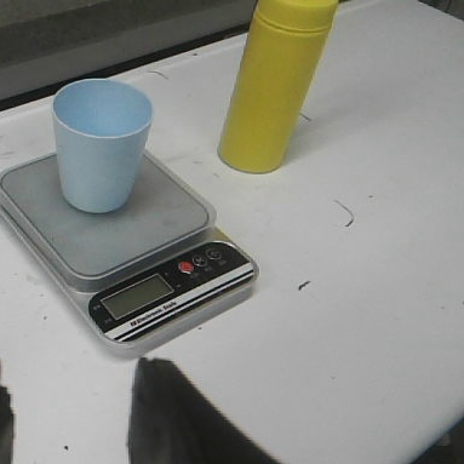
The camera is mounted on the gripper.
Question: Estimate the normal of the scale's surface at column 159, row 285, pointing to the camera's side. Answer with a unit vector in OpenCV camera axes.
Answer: (0.31, -0.65, -0.70)

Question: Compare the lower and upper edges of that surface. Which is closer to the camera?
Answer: the lower edge

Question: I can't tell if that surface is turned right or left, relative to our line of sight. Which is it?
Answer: right

